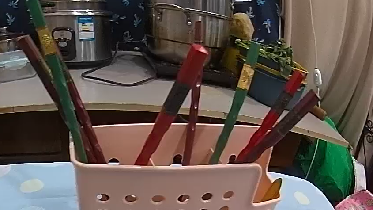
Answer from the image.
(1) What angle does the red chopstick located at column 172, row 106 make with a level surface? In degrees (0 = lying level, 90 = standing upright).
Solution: 67°
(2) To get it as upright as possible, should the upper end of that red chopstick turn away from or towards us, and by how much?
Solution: turn it 14° away from us
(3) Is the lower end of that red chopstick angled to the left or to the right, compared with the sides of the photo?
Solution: left
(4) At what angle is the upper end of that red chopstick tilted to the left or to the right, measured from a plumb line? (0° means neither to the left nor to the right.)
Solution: 19° right
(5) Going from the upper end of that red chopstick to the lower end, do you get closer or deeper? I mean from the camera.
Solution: deeper
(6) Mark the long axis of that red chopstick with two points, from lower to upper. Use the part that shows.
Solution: column 139, row 166 and column 202, row 46
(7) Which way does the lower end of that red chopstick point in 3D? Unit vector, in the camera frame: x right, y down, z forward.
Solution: (-0.45, 0.74, 0.50)
